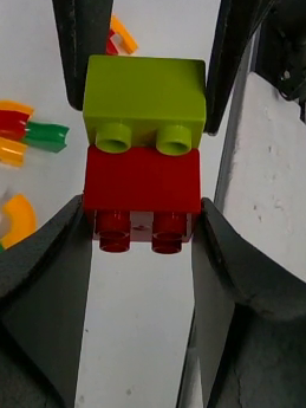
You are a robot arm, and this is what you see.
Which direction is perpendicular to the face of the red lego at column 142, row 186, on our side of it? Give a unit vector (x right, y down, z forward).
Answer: [0.04, -0.25, -0.97]
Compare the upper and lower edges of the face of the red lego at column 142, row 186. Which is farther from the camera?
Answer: Upper
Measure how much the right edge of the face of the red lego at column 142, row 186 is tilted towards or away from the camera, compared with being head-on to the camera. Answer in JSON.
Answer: {"direction": "away", "degrees": 1}
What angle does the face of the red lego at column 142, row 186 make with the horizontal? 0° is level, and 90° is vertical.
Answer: 32 deg
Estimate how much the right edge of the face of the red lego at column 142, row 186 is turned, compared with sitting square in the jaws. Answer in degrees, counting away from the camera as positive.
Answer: 4
